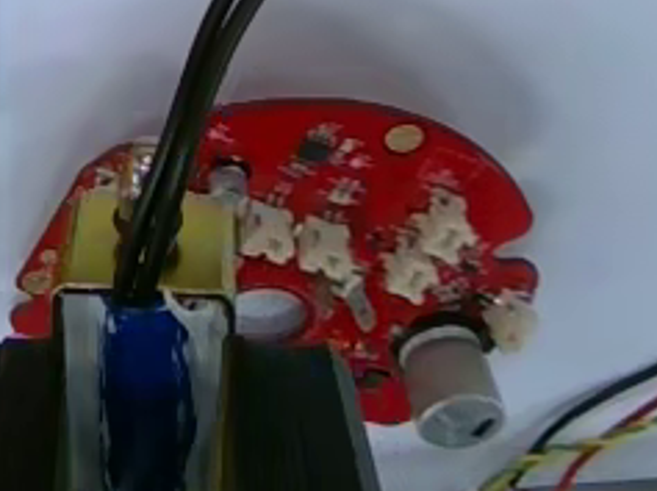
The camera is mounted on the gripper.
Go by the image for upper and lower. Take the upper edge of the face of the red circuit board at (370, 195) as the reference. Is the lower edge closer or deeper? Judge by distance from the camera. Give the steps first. Normal (right, down, forward): x=0.18, y=0.74, z=-0.65
Result: deeper
